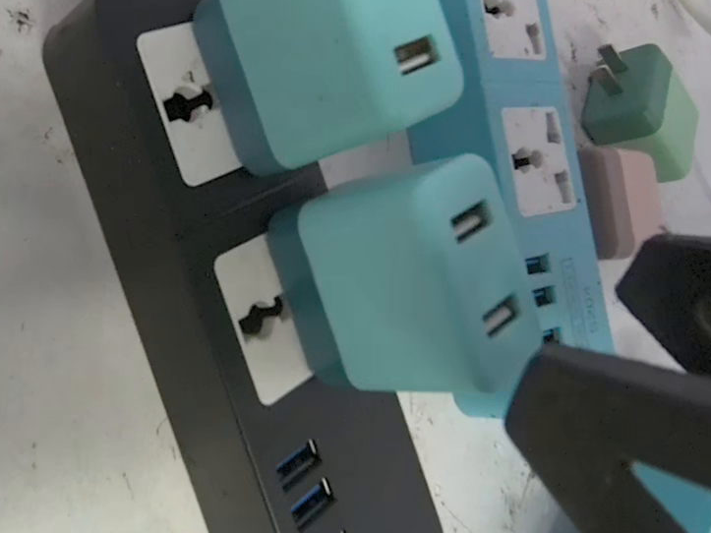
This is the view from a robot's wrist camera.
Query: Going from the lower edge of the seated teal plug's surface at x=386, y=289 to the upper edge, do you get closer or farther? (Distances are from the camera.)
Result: Closer.
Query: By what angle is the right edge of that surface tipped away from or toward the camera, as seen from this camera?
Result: Toward by 30 degrees.
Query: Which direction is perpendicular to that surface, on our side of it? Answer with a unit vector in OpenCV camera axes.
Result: x=-0.50, y=0.33, z=-0.80
